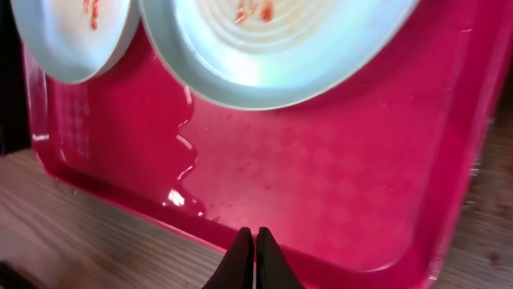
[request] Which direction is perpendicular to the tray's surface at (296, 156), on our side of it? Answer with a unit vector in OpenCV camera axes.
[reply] x=-0.44, y=0.16, z=-0.88
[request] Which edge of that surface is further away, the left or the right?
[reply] left
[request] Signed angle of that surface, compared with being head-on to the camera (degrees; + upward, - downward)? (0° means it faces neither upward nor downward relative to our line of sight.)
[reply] -12
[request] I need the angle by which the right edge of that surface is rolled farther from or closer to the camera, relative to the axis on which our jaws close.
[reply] 26° closer
